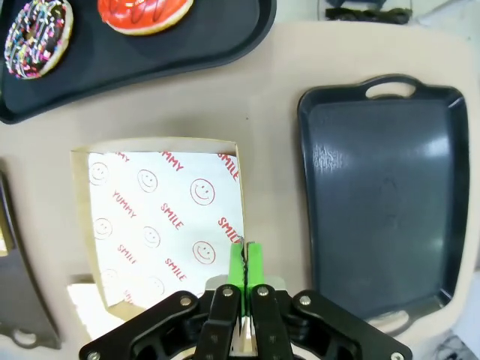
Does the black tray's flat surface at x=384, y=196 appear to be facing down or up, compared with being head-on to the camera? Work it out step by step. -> Normal (right, down, forward): (0.01, 0.16, -0.99)
Result: Down
